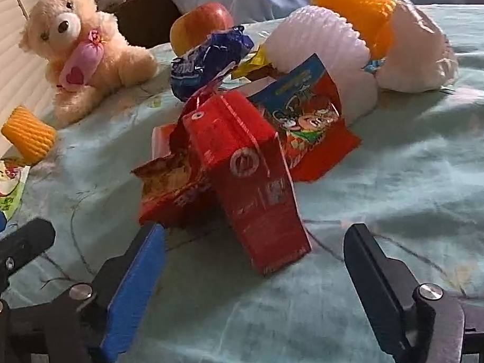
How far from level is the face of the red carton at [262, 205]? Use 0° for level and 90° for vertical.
89°
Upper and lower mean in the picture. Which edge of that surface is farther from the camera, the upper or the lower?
lower
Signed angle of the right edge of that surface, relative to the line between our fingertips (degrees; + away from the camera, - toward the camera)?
16
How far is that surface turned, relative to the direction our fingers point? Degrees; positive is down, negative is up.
16
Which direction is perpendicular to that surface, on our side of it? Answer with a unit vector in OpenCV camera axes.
x=0.26, y=0.59, z=-0.76
